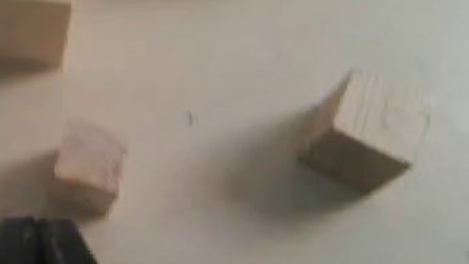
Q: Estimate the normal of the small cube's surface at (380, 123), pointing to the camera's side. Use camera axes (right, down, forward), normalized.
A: (0.27, -0.47, -0.84)
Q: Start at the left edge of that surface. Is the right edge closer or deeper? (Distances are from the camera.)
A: deeper
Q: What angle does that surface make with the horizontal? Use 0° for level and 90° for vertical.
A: 1 degree
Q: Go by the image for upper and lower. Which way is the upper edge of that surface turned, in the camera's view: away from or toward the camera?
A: away
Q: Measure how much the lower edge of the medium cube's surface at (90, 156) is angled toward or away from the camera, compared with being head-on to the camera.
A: toward by 26 degrees
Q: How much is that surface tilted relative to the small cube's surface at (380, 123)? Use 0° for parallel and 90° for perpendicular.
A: 1 degree
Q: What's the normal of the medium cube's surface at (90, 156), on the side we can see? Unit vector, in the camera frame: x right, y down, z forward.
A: (0.29, -0.48, -0.83)
